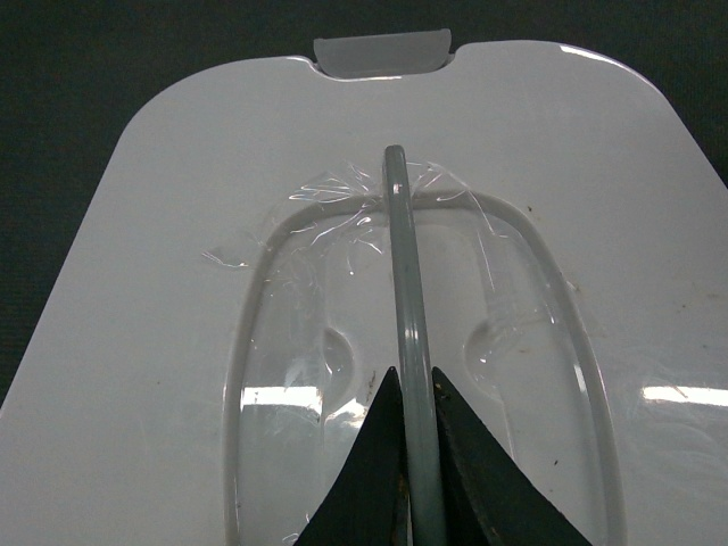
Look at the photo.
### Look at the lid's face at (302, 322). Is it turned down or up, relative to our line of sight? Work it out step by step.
Normal (right, down, forward): (-0.11, -0.53, -0.84)
Result: up

